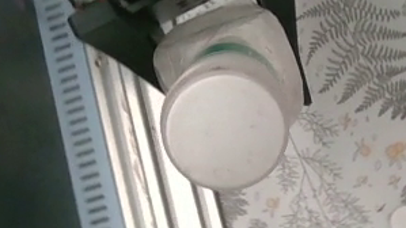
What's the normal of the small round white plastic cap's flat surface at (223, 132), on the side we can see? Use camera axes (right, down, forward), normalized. x=-0.06, y=0.19, z=-0.98
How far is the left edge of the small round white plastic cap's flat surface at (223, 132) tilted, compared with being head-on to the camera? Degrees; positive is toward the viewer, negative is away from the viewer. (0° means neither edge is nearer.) -1
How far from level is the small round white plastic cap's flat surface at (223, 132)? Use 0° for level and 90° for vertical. 27°
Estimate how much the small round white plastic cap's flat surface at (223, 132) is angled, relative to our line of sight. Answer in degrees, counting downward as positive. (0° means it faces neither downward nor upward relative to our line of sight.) 13
